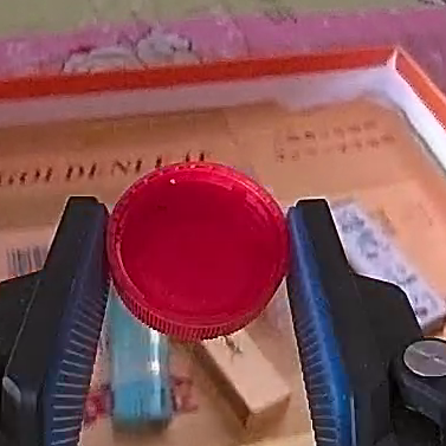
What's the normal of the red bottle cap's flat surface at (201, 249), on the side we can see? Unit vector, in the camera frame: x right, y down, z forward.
x=0.02, y=-0.11, z=-0.99

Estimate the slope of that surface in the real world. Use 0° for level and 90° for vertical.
39 degrees.

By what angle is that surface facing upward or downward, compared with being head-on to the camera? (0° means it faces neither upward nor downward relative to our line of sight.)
Up by 4 degrees.

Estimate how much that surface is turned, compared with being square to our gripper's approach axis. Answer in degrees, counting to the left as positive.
2

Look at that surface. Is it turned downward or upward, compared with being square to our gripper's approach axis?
Up.

